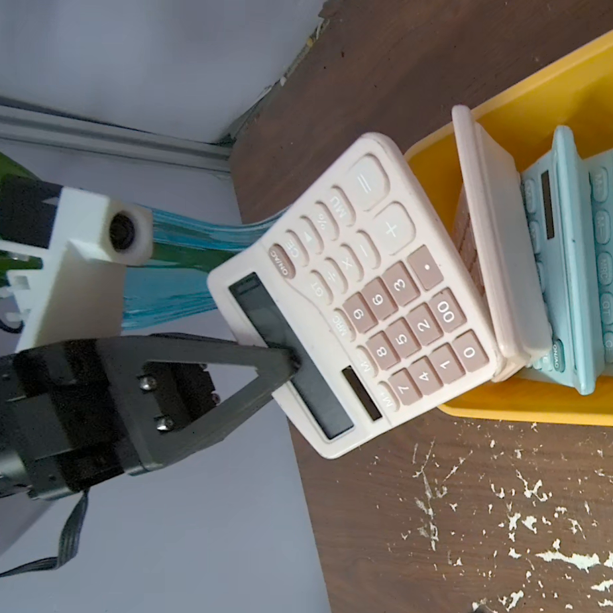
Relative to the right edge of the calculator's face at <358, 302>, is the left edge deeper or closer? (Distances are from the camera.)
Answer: deeper
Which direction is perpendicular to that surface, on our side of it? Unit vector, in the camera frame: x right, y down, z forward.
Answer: [-0.67, 0.20, -0.71]
